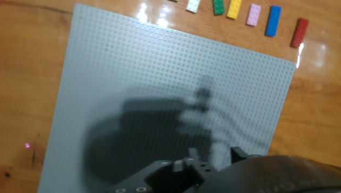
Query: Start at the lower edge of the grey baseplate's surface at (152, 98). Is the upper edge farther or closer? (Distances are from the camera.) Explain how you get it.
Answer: Normal (right, down, forward): x=0.10, y=0.15, z=-0.98
Result: Closer
